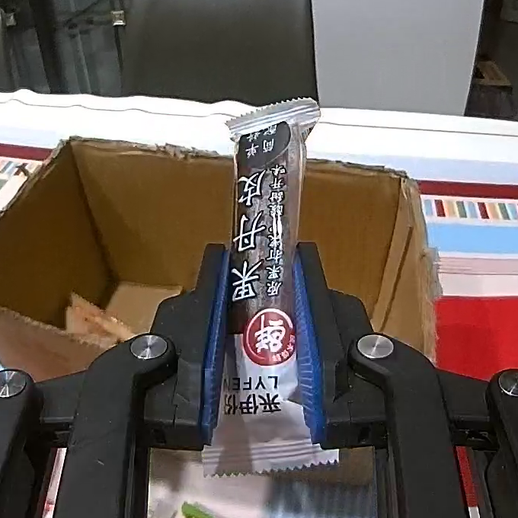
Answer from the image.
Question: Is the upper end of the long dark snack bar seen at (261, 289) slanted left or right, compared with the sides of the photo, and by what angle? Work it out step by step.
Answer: Ends: upper (268, 99); lower (254, 476)
Result: right by 2 degrees

